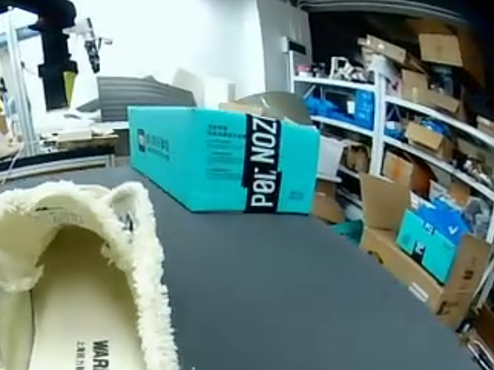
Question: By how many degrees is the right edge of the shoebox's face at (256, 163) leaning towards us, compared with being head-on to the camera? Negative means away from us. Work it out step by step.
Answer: Normal (right, down, forward): x=0.51, y=0.27, z=-0.82
Result: -34

